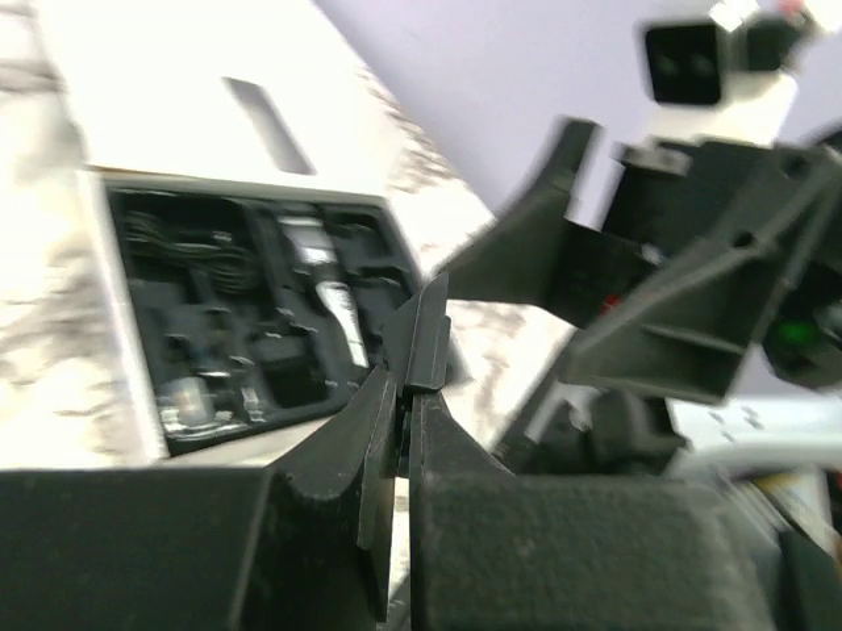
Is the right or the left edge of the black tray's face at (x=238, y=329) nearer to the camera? left
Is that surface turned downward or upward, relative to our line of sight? up
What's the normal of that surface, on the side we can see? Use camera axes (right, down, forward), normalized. (0.58, -0.50, -0.64)
